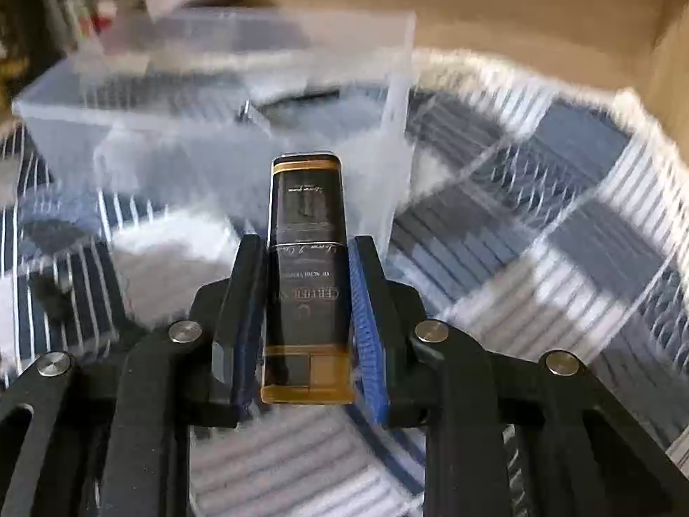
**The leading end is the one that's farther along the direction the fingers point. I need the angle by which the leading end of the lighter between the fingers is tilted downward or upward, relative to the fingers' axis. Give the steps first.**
Ends: upper [305, 153]; lower [310, 405]
Axis, lower to upper (right, down, forward): [-0.07, -0.91, 0.42]
Fingers: [-0.09, -0.50, 0.86]
Result: Up by 35°.

